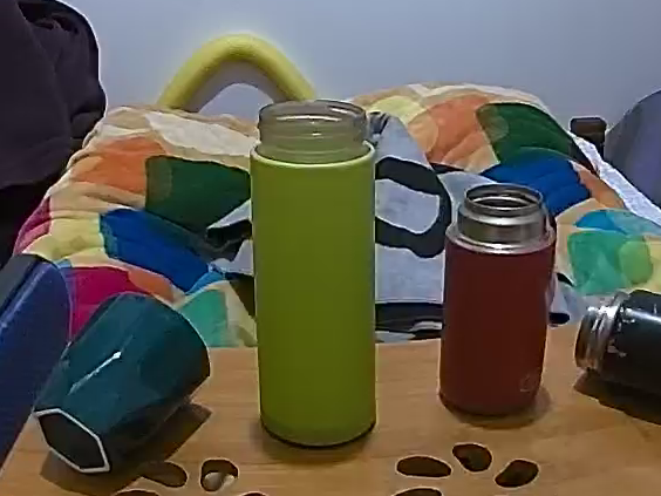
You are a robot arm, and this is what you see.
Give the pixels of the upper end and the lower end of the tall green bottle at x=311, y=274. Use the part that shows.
x=310, y=101 and x=315, y=446
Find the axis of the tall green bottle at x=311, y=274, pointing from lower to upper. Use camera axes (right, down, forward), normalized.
[0.00, -0.93, -0.38]
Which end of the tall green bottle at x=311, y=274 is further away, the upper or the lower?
the lower end
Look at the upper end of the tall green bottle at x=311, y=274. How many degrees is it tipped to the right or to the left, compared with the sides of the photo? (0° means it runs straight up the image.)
1 degree to the left
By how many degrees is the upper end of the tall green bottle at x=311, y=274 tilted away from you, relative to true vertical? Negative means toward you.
2
